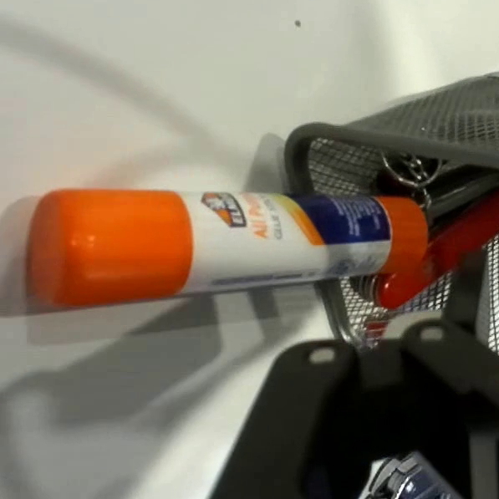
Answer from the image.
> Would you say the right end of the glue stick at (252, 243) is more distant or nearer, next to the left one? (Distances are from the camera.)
more distant
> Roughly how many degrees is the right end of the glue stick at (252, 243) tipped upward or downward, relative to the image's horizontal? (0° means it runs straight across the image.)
up by 1 degree
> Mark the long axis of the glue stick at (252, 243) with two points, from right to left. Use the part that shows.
(427, 239) and (28, 247)
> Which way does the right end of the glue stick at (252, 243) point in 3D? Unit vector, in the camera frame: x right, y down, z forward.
[0.85, -0.01, 0.52]
